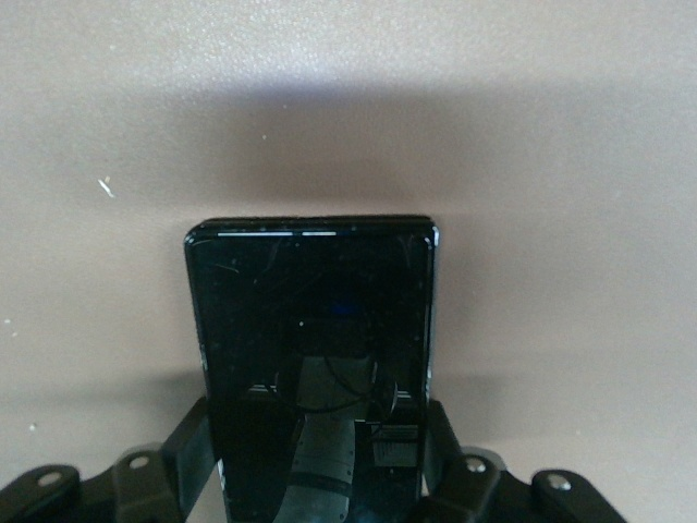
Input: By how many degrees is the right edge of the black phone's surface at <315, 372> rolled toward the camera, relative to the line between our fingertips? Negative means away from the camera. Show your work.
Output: Normal (right, down, forward): x=-0.03, y=0.30, z=-0.95
Line between the fingertips: x=1.00, y=-0.01, z=0.00
Result: 2
